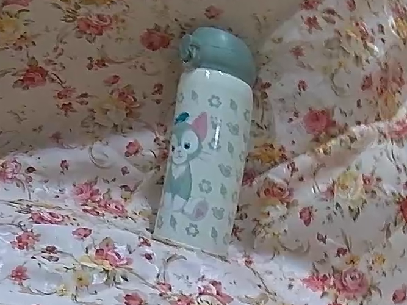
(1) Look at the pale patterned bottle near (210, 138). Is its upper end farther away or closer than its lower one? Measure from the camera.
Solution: farther away
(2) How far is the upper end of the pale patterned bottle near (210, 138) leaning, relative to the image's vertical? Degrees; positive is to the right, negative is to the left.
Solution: 9
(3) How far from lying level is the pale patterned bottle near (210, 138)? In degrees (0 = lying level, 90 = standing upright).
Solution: 69°
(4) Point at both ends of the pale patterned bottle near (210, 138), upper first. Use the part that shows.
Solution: (221, 30) and (189, 247)
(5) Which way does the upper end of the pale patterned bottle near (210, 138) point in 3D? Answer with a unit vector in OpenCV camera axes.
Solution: (0.21, -0.97, 0.15)
